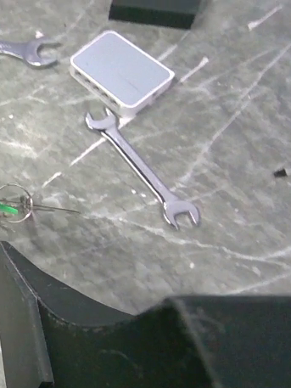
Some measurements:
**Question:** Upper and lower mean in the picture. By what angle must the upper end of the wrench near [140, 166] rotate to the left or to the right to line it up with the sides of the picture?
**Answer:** turn it right by 40°

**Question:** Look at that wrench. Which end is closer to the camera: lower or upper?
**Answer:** lower

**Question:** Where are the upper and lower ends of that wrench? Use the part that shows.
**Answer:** [92, 109] and [191, 229]

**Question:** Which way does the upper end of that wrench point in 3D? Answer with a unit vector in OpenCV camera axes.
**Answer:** x=-0.57, y=-0.80, z=0.20

